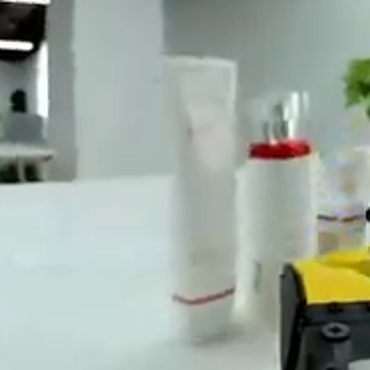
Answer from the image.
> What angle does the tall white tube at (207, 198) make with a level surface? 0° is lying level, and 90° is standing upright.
88°
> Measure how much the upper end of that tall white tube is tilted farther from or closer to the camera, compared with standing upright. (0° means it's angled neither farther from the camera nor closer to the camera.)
farther by 1°
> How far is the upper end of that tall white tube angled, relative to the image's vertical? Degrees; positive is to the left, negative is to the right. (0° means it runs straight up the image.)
1
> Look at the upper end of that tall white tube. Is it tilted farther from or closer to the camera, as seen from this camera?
closer
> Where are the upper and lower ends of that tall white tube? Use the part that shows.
(199, 56) and (206, 339)
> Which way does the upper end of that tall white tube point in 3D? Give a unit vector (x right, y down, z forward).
[-0.04, -0.99, -0.12]
